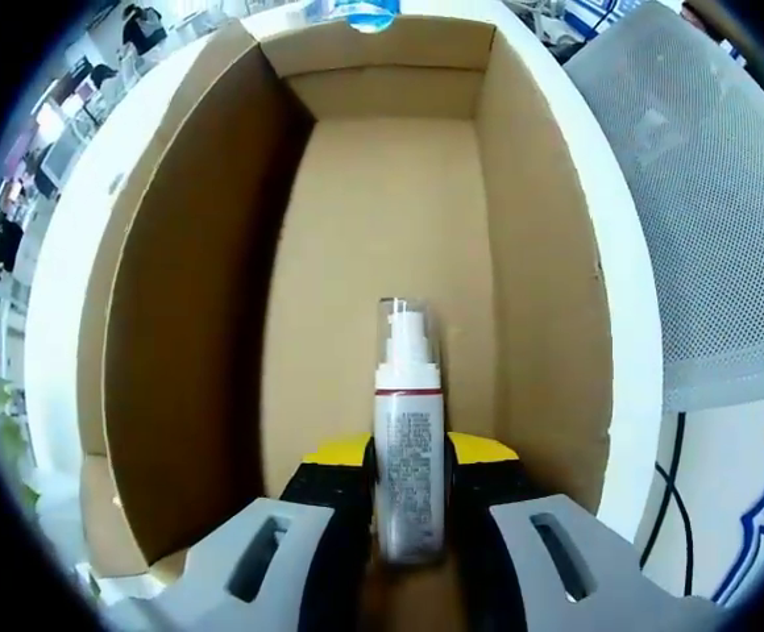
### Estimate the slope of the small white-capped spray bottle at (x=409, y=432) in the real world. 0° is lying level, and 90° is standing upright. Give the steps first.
Ends: lower (x=408, y=564); upper (x=410, y=298)
Axis, upper to lower (right, down, forward): x=-0.05, y=0.89, z=-0.45
Up: x=-0.06, y=-0.20, z=-0.98
Result: 16°

